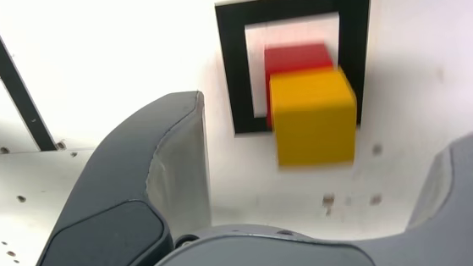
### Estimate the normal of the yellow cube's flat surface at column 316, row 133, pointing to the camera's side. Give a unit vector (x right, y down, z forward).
(-0.03, 0.53, -0.85)

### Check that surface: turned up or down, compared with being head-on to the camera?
Down

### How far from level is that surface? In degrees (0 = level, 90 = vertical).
2°

